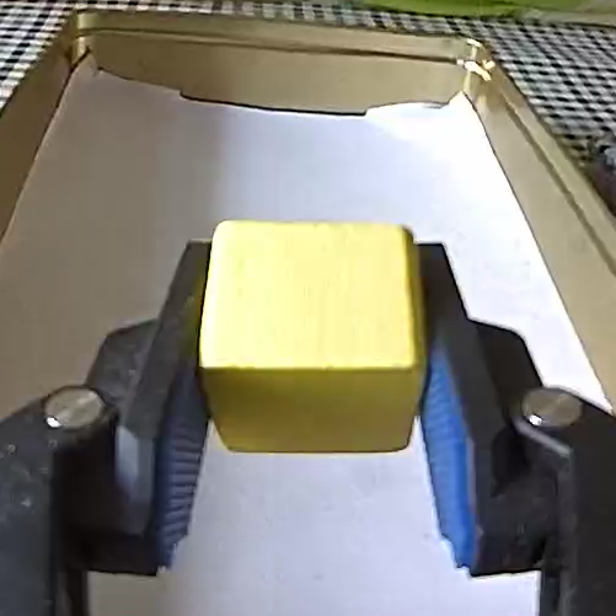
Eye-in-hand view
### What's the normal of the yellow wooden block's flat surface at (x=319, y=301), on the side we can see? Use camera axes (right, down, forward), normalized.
(-0.01, -0.51, -0.86)

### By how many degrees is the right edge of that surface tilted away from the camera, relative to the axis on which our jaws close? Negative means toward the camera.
-1

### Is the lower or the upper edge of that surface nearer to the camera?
lower

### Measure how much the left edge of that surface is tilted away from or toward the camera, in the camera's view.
0°

